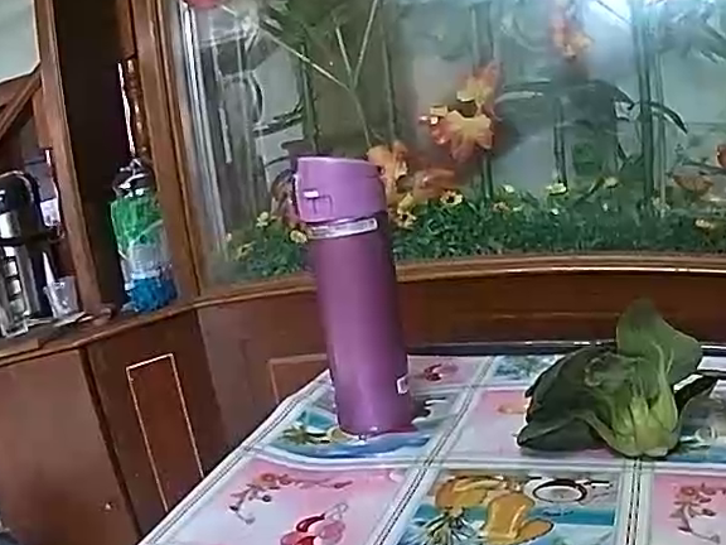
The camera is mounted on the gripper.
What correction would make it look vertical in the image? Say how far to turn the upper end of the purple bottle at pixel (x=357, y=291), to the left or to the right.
turn it 7 deg to the right
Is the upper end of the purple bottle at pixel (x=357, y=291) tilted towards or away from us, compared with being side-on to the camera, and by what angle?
12 deg towards us
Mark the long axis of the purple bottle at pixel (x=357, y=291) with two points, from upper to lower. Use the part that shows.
(x=340, y=150) and (x=376, y=434)
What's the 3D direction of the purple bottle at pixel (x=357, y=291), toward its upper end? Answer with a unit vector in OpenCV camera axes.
(-0.13, -0.98, -0.17)
